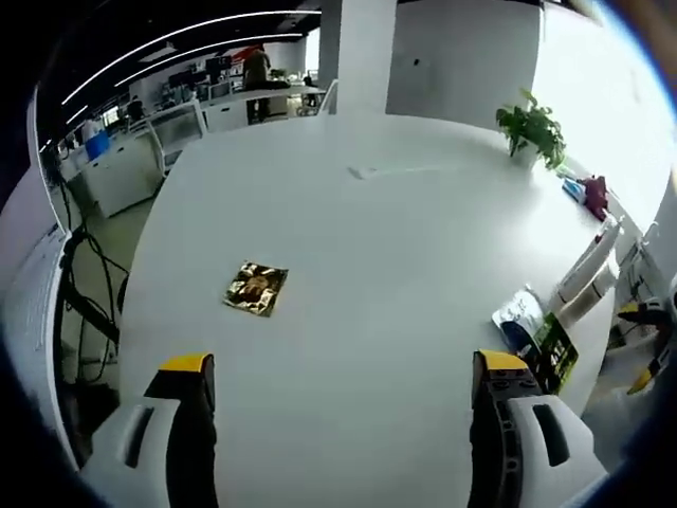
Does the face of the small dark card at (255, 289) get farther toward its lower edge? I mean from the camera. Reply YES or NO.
NO

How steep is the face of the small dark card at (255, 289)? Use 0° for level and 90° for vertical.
0°

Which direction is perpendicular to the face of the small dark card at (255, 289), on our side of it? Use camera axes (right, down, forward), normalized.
x=0.03, y=-0.68, z=-0.73

